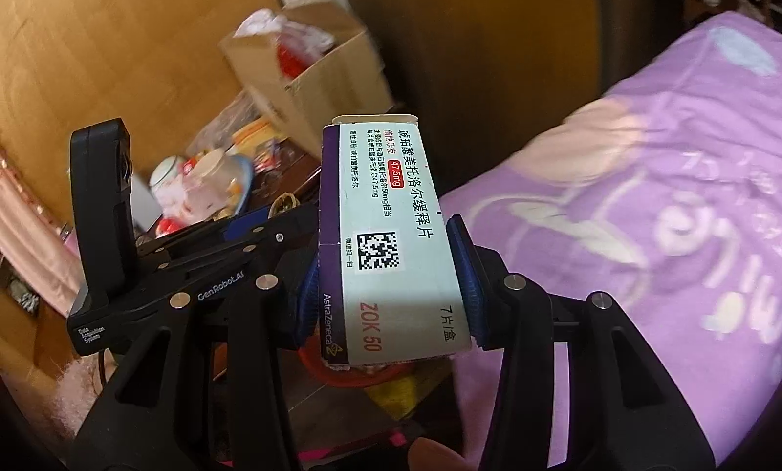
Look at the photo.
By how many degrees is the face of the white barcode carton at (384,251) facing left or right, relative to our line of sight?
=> 3 degrees right.
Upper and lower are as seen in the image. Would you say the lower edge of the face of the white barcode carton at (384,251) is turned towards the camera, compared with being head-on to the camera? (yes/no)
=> Yes.
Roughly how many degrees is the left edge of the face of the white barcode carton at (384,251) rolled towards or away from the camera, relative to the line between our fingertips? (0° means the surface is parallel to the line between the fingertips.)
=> 3 degrees towards.
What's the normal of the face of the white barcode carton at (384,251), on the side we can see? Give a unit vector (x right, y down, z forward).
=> [0.06, -0.48, -0.87]
